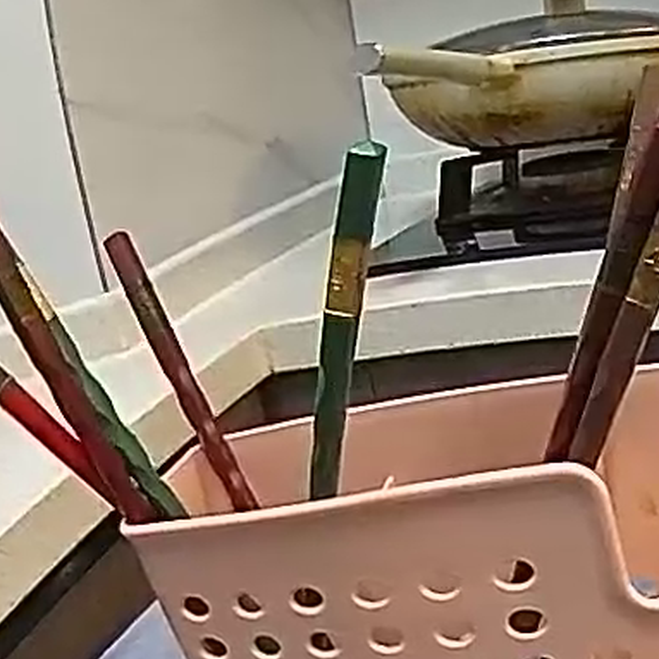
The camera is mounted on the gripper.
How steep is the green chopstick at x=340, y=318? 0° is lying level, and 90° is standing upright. 65°
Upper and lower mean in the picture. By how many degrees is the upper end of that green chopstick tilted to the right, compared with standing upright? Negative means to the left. 18
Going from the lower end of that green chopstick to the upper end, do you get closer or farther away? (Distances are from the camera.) closer
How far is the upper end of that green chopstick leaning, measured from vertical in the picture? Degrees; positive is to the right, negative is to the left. 7
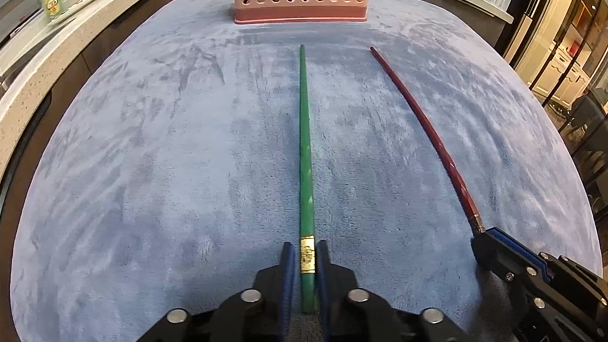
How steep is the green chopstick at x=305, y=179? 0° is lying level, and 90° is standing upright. 0°
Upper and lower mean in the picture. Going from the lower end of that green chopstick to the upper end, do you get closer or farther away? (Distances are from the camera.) farther away
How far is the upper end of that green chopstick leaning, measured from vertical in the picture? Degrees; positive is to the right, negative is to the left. -1
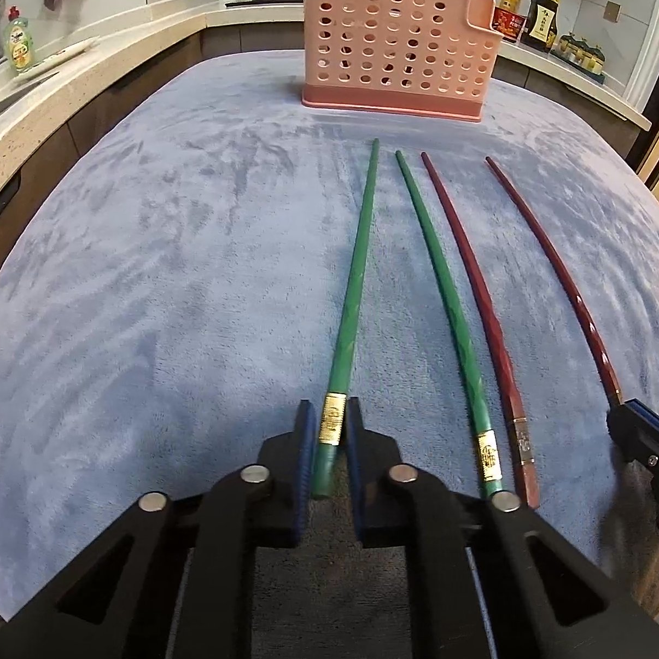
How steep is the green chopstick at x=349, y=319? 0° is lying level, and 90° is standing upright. 1°
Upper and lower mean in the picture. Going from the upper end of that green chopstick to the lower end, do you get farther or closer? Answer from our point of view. closer
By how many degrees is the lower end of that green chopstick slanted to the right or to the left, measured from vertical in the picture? 9° left
